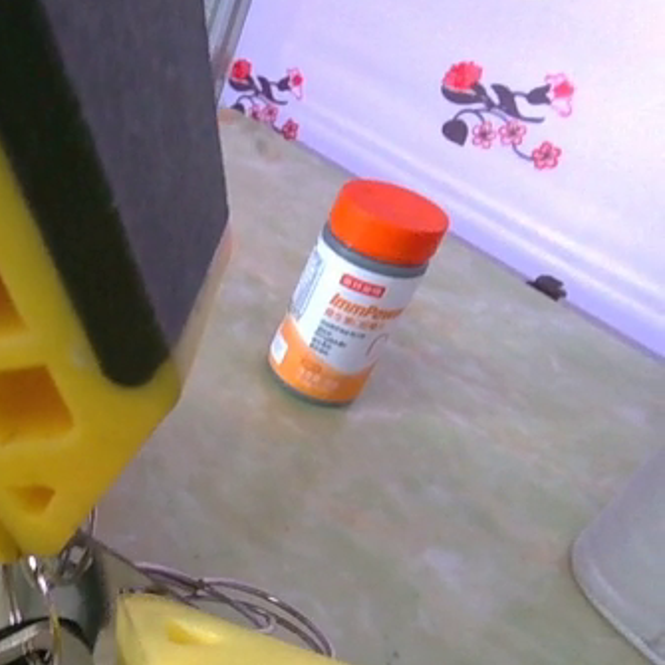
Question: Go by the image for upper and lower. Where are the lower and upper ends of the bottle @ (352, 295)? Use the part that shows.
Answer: (305, 398) and (401, 187)

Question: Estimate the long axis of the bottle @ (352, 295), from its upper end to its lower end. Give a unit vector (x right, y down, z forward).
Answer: x=-0.35, y=0.81, z=0.47

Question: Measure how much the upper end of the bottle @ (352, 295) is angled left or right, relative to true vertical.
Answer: left by 1 deg

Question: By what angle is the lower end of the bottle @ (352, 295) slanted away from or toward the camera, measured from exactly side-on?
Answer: away by 26 deg

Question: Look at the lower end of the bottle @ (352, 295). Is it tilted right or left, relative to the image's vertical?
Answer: left

